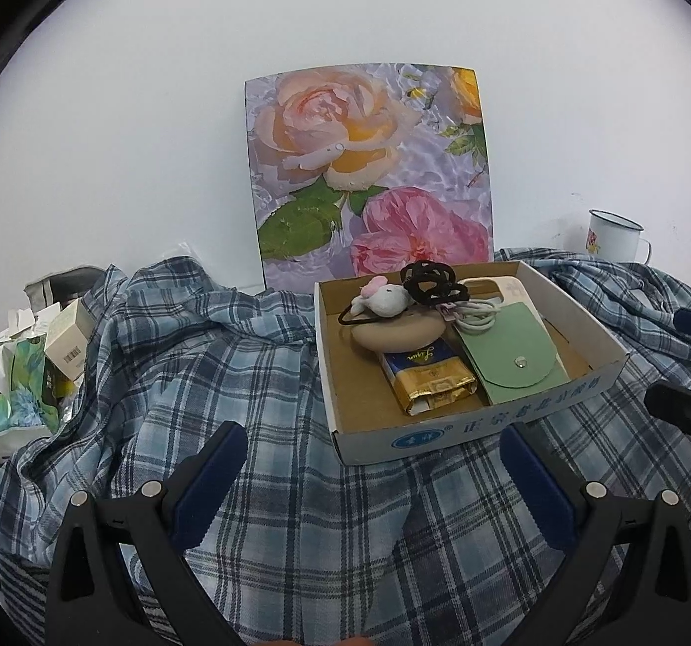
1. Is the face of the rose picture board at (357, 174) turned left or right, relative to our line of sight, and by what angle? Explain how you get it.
Normal (right, down, forward): (0.03, 0.32, -0.95)
Result: right by 4 deg
